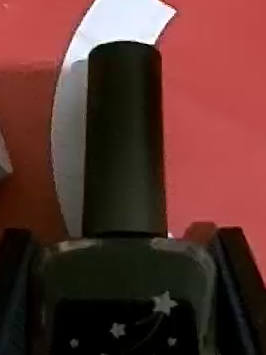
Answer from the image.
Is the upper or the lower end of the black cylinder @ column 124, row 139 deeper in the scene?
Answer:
the upper end
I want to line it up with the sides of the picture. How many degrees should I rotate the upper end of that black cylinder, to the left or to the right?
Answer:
turn it to the left by 1 deg
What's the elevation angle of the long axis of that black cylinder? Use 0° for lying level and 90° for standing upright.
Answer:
1 deg
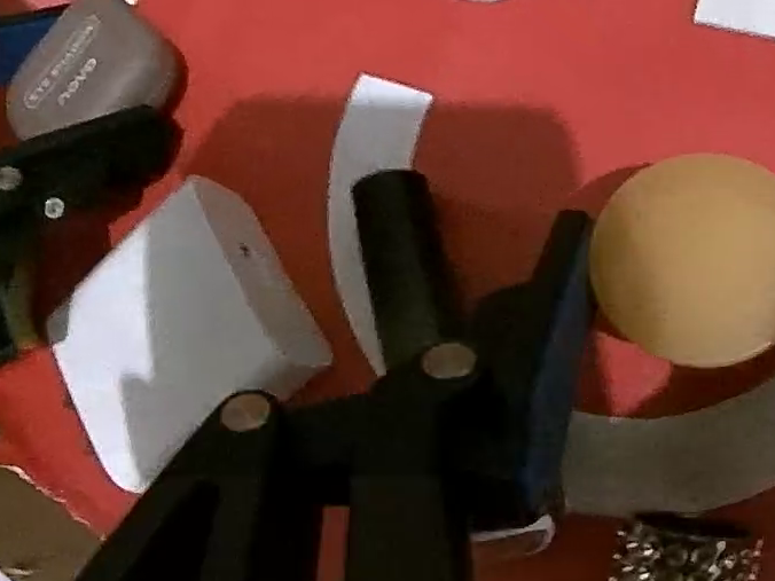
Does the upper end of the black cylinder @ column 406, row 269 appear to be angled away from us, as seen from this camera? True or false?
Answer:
true
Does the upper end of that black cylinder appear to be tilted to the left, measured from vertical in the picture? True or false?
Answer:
true
